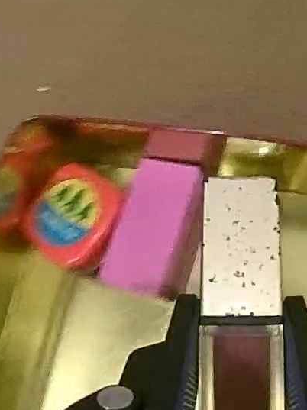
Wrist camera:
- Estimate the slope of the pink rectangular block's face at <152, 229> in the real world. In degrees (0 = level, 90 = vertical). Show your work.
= Normal (right, down, forward): x=-0.36, y=-0.37, z=-0.86
Up: x=-0.32, y=-0.37, z=-0.87
Result: 3°
